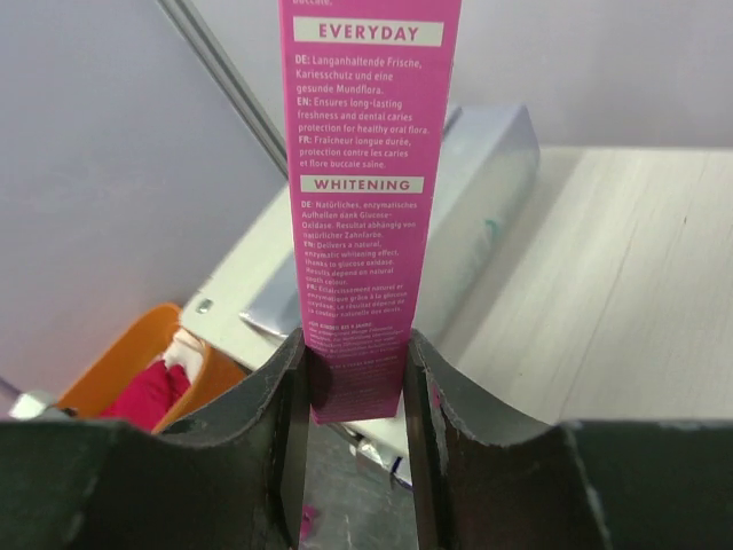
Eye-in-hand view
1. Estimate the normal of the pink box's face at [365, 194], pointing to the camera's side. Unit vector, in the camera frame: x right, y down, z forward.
[0.15, 0.63, -0.76]
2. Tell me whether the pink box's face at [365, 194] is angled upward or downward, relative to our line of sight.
Down
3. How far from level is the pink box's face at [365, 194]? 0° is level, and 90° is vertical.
84 degrees
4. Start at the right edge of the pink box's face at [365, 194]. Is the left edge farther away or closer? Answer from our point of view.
Closer
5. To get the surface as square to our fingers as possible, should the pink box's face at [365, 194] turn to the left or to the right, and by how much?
Turn it 8 degrees left
